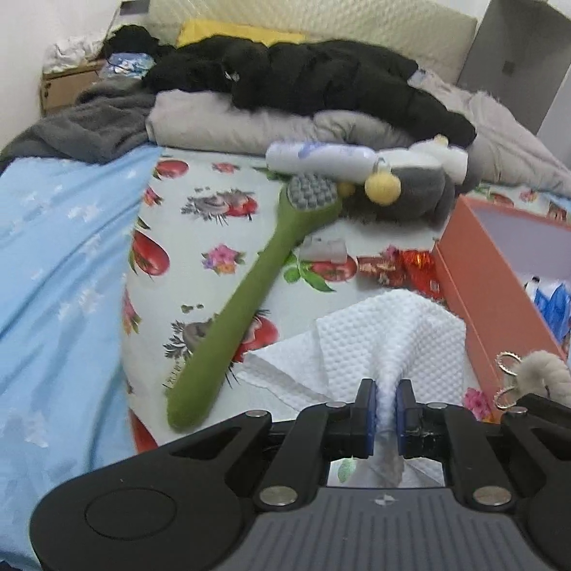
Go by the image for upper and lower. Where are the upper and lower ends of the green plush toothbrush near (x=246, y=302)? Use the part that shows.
(x=330, y=179) and (x=175, y=430)
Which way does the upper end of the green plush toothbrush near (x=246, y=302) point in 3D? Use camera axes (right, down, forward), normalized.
(0.34, -0.62, 0.71)
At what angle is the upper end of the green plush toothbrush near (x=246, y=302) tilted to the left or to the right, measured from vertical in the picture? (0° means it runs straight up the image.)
32 degrees to the right.
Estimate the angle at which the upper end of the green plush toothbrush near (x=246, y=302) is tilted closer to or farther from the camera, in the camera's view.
48 degrees farther from the camera.
